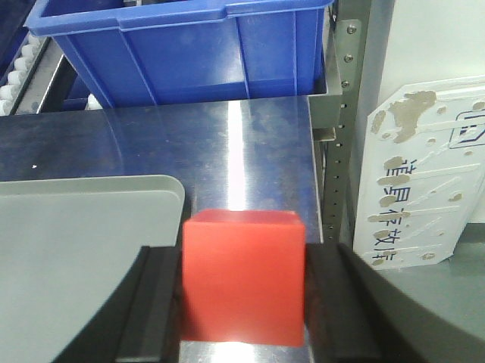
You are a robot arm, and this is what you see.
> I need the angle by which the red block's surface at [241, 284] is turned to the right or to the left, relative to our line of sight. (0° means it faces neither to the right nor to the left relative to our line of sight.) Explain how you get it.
Normal (right, down, forward): [-0.03, 0.15, -0.99]
Result: left by 2 deg
